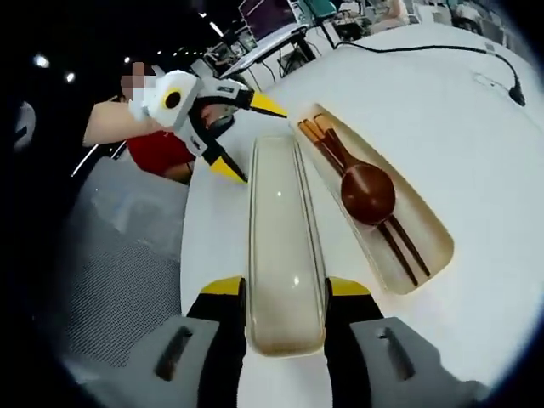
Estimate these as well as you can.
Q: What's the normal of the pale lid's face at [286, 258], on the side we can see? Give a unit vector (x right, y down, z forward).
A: x=-0.16, y=-0.62, z=-0.77
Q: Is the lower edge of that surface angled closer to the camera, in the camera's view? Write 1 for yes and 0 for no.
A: 1
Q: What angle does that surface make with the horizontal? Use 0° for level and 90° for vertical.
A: 26 degrees
